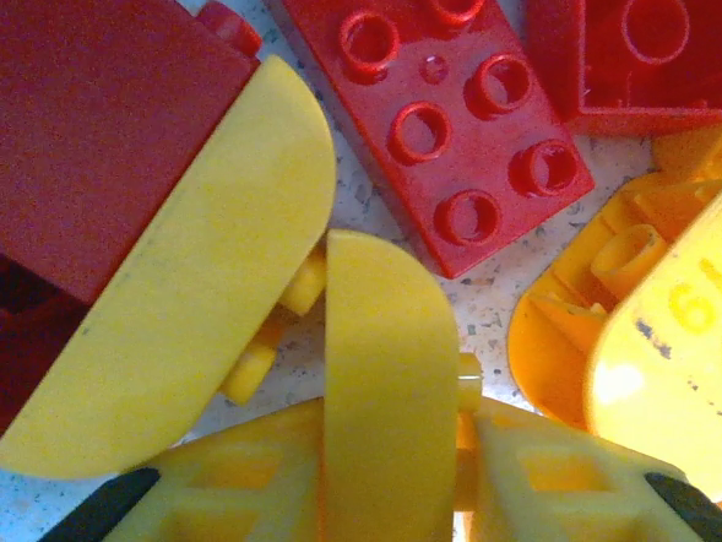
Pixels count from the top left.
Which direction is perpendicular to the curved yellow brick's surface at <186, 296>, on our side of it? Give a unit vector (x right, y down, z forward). x=0.09, y=0.09, z=-0.99
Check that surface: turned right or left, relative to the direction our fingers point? Right.
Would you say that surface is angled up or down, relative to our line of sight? Down.
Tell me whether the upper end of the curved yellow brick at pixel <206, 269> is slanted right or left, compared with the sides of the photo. Right.
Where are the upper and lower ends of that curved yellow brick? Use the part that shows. <319, 88> and <68, 491>
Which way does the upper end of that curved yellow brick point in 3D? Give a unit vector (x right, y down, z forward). x=0.52, y=-0.85, z=-0.03
